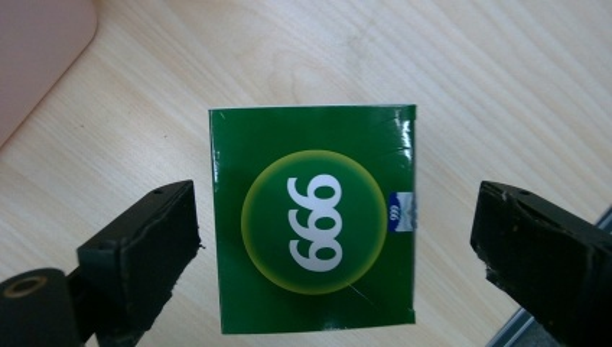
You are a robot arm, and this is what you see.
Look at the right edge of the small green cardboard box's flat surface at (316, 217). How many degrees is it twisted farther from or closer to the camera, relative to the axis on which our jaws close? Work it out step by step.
Normal (right, down, forward): (0.06, 0.09, -0.99)
Line between the fingertips: (1.00, 0.01, 0.01)
Result: 3° farther from the camera
